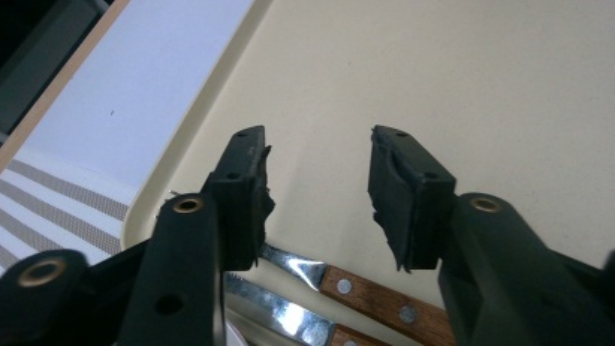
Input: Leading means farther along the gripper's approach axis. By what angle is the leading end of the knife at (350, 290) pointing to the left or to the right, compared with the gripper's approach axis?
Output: To the left by 53°.
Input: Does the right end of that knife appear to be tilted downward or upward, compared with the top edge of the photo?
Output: Downward.
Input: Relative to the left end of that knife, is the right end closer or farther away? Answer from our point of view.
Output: Closer.
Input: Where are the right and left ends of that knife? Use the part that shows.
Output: (455, 336) and (261, 250)
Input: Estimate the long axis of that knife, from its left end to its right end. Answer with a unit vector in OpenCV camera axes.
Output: [0.82, 0.19, -0.55]
